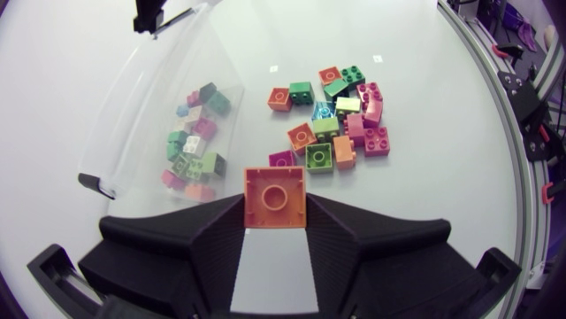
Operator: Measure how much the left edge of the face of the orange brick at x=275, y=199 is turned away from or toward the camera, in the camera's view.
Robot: 0 degrees
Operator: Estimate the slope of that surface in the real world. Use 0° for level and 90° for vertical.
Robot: 21 degrees
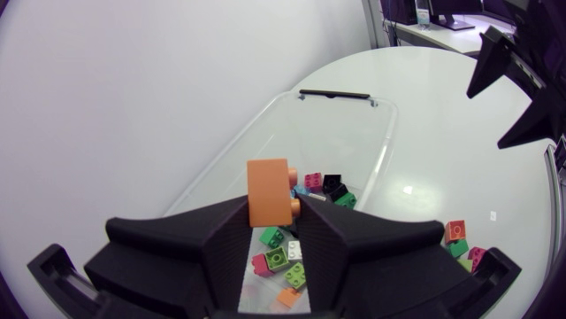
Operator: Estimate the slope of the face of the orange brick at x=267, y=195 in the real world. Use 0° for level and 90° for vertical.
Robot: 39 degrees
